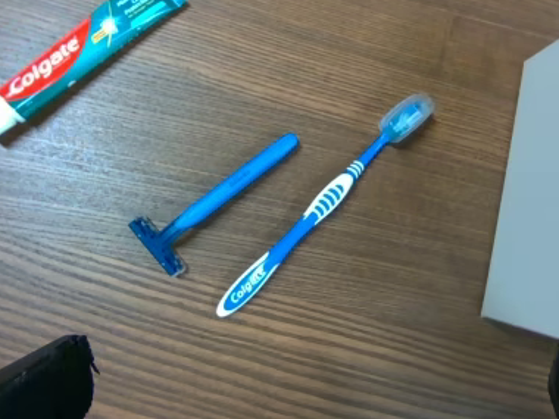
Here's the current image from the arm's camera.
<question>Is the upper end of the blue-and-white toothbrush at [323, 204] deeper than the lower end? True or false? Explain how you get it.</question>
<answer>Ends: upper [426, 95]; lower [218, 315]
Axis, lower to upper (right, down, forward): [0.69, -0.72, 0.11]
Result: true</answer>
